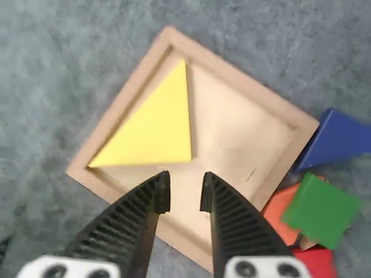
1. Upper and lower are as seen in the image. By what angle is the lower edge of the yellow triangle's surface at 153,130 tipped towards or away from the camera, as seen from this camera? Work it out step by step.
Normal (right, down, forward): x=-0.11, y=-0.02, z=-0.99
Result: 3 degrees towards the camera
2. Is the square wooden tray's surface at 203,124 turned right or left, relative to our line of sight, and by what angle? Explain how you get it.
Normal (right, down, forward): x=-0.08, y=0.00, z=-1.00
Result: 1 degree left
